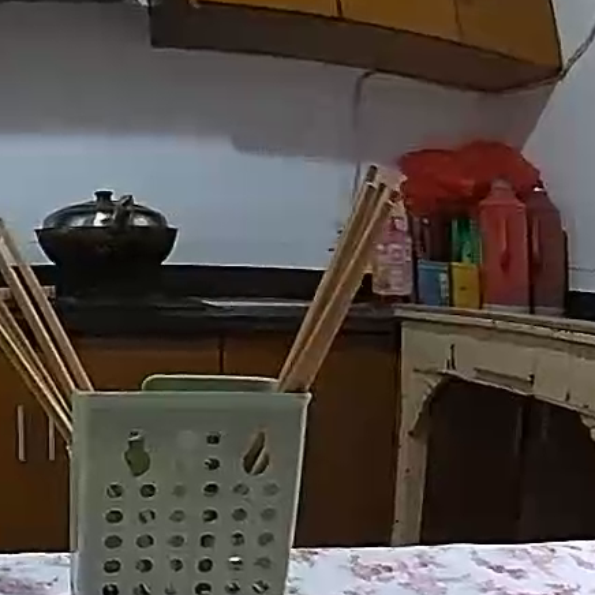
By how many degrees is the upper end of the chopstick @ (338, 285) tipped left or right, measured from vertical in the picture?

right by 23°

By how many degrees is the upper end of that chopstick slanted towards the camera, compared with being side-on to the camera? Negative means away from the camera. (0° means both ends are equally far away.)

-3

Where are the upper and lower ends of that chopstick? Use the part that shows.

(383, 174) and (289, 395)

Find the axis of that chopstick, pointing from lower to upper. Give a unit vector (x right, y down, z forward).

[0.43, -0.90, 0.01]

